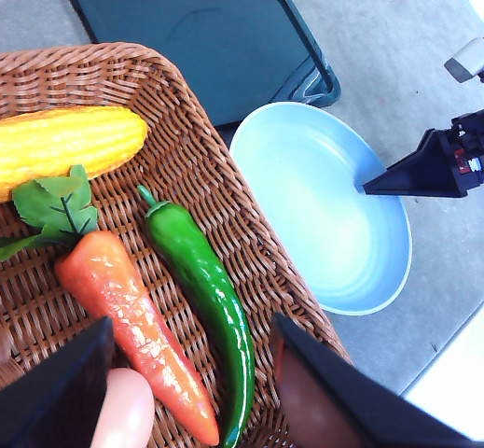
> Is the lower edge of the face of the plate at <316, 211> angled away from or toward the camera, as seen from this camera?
toward
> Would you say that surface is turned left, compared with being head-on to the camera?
no
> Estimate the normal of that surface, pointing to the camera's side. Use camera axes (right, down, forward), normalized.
[0.49, -0.37, -0.79]
